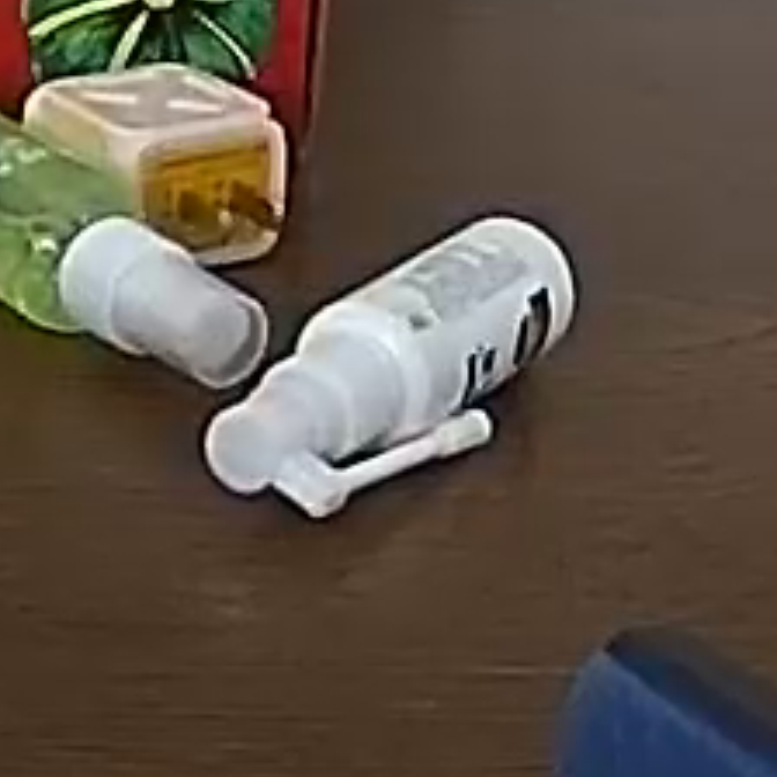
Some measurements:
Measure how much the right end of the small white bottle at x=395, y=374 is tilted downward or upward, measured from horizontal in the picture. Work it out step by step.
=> Ends: right x=564, y=254; left x=225, y=492
Result: Upward by 35 deg.
